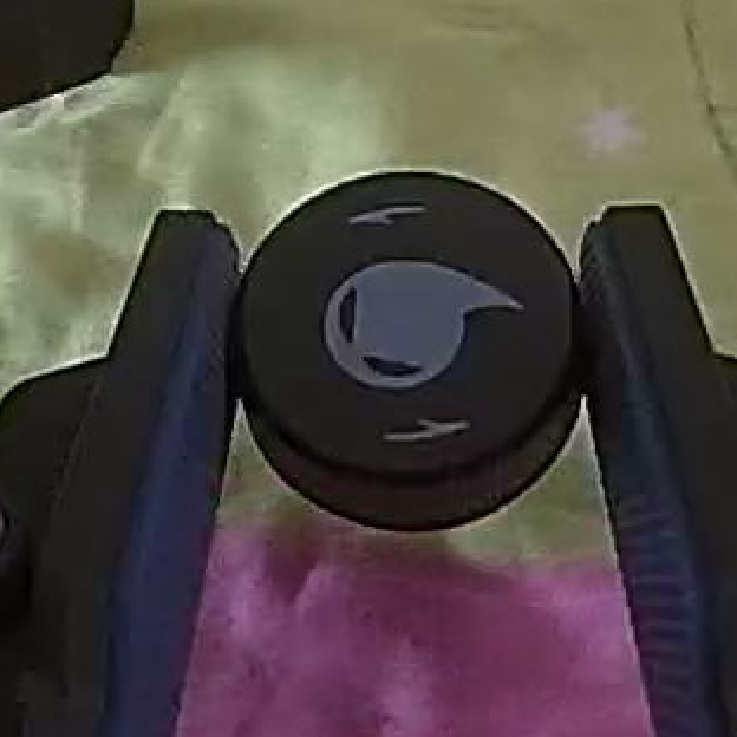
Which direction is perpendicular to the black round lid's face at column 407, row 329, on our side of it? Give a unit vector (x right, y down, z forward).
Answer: x=-0.05, y=-0.37, z=-0.93
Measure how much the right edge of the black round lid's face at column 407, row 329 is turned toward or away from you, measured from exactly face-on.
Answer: Toward me by 2°
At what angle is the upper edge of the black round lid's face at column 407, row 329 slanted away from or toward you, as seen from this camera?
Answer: Away from me by 23°
